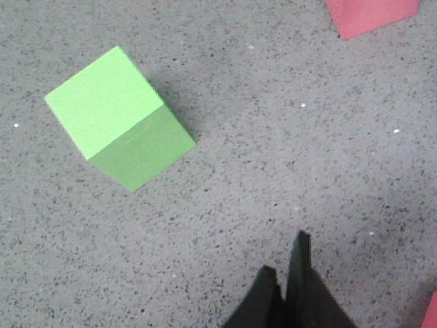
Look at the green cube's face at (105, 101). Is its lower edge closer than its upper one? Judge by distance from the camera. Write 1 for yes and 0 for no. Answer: 1
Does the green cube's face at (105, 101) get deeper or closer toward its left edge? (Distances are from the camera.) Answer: deeper
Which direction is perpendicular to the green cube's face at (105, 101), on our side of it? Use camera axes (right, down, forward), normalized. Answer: [-0.29, -0.36, -0.89]
